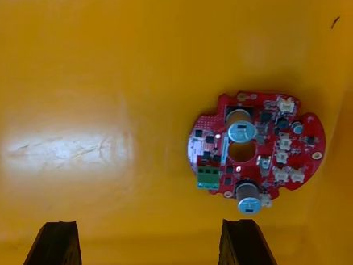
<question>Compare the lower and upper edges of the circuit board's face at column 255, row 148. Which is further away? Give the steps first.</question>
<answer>Normal (right, down, forward): x=-0.06, y=0.57, z=-0.82
Result: Lower.</answer>
